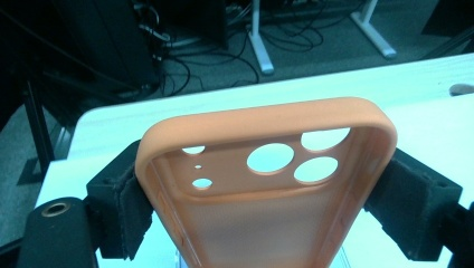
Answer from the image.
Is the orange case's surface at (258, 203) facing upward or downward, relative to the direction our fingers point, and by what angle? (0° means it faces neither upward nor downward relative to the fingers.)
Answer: Down by 20 deg
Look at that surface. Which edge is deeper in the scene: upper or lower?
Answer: Lower
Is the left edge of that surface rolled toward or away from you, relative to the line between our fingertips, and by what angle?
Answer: Toward by 3 deg
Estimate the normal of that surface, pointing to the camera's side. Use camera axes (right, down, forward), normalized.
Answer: x=0.05, y=0.61, z=-0.79
